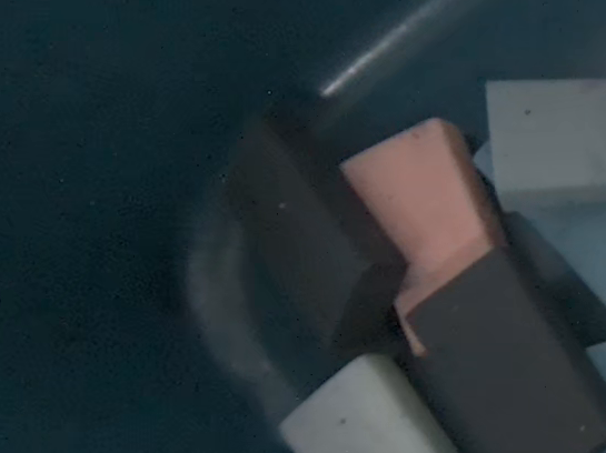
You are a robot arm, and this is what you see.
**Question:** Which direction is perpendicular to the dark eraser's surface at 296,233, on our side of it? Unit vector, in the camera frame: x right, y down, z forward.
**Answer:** x=-0.84, y=0.01, z=-0.54

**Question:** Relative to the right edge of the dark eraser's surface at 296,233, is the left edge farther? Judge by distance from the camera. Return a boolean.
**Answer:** true

